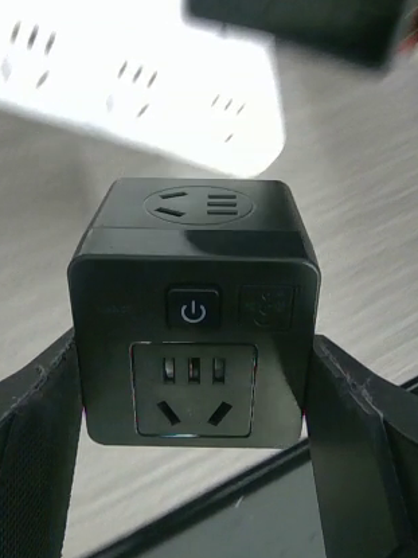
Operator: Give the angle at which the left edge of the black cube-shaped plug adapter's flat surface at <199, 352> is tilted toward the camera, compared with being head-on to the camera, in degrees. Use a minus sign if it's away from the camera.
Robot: 1
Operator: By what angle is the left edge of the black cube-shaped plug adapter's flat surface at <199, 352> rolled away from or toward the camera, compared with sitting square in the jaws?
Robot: 1 deg toward.
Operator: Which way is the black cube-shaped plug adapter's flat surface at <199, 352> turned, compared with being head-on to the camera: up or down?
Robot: Down.
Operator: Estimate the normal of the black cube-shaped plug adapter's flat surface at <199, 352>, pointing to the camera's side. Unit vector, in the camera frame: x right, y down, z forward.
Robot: (0.03, 0.39, -0.92)
